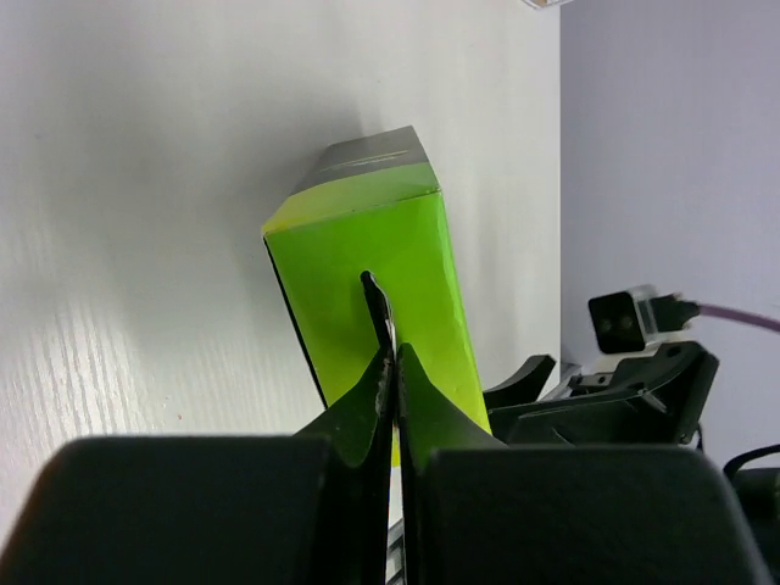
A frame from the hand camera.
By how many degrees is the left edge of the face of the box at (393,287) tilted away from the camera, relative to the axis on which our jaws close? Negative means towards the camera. -5
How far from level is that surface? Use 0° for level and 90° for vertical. 46°
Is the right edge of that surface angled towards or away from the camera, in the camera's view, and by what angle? 5° away
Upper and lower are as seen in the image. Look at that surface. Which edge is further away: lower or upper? Lower
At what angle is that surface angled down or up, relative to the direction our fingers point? 28° up
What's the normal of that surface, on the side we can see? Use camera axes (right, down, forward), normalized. [0.07, 0.38, -0.92]
